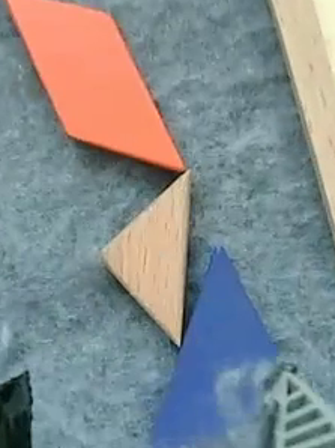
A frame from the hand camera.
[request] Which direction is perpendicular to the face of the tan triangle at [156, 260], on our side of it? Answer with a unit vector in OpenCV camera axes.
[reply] [-0.11, -0.08, -0.99]
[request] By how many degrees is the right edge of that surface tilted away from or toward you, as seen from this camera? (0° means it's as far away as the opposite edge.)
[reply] 7° toward
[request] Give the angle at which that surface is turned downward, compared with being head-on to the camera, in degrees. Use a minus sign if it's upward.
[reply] -2
